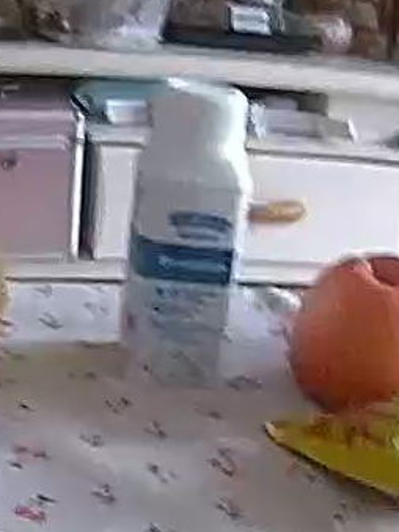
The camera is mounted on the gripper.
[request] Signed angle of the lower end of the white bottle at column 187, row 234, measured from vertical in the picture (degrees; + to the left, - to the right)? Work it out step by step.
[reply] Ends: lower column 167, row 383; upper column 202, row 84
Result: 7
